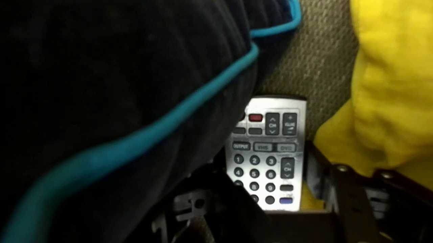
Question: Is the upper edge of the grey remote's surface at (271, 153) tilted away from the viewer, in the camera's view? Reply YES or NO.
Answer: NO

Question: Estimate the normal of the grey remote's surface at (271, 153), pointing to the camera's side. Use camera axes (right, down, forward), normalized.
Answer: (-0.10, 0.19, -0.98)

